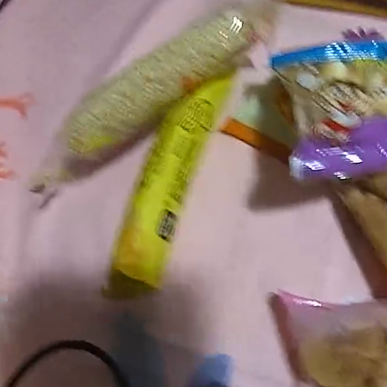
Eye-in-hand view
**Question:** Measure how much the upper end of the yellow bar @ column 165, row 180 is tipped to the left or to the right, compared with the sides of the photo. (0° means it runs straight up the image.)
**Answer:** Right by 23°.

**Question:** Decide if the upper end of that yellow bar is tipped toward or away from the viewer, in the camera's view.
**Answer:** Away.

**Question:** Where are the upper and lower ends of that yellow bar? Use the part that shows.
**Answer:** column 222, row 68 and column 123, row 298

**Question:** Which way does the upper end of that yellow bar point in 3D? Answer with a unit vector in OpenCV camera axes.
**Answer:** (0.33, -0.87, 0.37)

